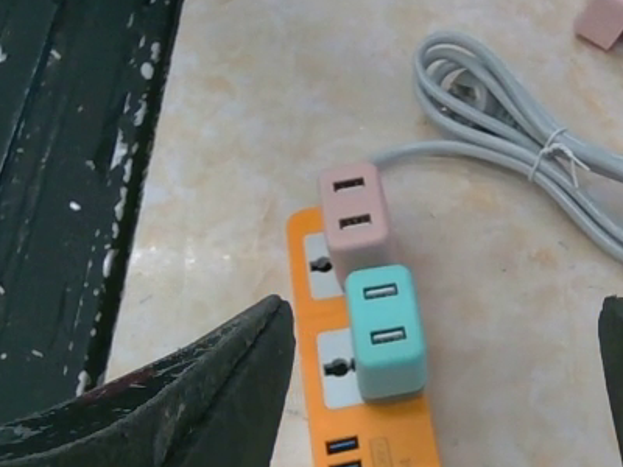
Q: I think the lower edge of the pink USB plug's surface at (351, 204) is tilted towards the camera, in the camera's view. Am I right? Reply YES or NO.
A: YES
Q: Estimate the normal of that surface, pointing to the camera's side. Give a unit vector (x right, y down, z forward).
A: x=-0.20, y=-0.50, z=-0.85
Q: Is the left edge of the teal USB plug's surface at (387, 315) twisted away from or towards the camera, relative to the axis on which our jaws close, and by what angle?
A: 3° towards.
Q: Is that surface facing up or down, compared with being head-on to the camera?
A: Up.
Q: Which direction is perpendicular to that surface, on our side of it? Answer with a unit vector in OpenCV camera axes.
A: x=-0.12, y=-0.50, z=-0.85
